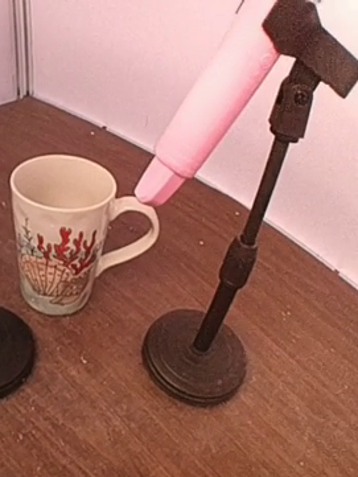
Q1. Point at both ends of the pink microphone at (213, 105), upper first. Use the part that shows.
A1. (277, 2) and (145, 204)

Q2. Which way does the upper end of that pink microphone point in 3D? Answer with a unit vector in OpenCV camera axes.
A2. [0.59, -0.69, -0.41]

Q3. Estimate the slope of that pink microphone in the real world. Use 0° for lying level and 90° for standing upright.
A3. 67°

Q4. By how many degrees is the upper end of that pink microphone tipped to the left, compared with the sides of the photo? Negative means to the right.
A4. -33

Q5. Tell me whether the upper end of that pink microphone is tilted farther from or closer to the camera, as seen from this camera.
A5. Closer to the camera

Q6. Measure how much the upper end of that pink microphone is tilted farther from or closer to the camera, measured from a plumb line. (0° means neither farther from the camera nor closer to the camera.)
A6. 9° farther from the camera

